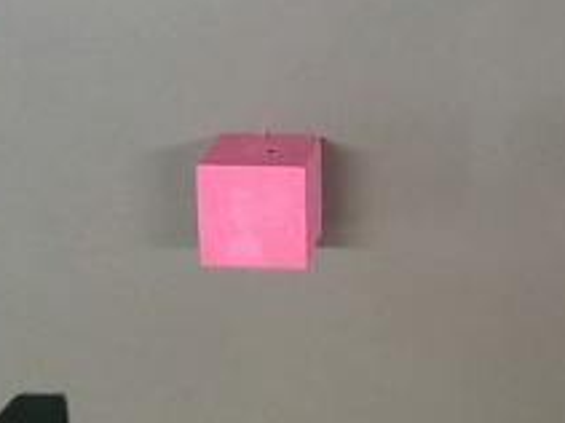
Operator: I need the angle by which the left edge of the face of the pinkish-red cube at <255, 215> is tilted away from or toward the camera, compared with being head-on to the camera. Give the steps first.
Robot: Normal (right, down, forward): [-0.18, 0.33, -0.93]
Result: away from the camera by 12 deg
